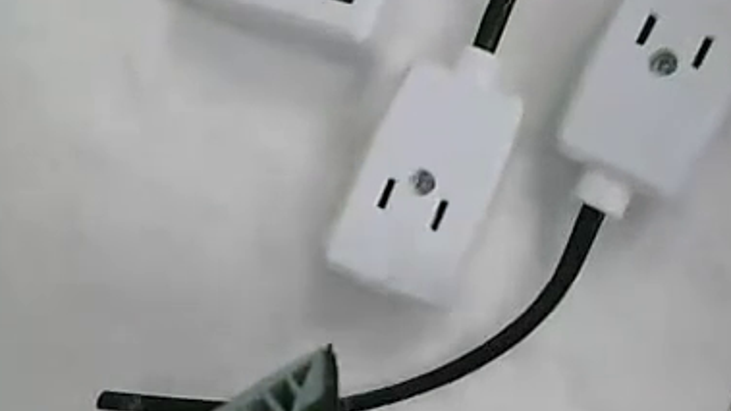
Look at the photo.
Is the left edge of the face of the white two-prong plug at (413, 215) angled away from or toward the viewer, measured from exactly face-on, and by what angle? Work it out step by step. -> Normal (right, down, forward): [-0.18, -0.11, -0.98]
Result: 7 deg away from the viewer.
